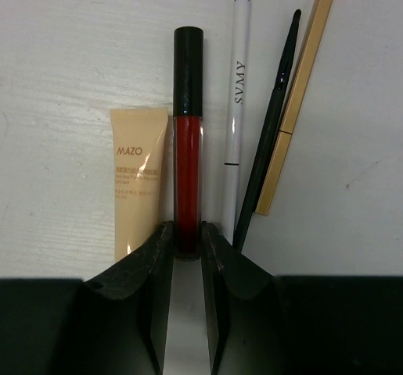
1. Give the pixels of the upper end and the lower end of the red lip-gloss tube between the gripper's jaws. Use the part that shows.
(187, 26) and (187, 259)
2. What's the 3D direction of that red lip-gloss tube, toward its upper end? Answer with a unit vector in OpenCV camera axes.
[0.00, -1.00, -0.10]
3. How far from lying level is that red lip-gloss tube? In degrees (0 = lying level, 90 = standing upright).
0 degrees
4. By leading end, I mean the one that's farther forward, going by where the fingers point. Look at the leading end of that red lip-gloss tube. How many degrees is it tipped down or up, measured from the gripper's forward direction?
47 degrees up
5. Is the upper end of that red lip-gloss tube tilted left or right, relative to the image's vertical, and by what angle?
0 degrees
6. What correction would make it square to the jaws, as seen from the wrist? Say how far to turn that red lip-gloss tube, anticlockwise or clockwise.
turn it 1 degree anticlockwise
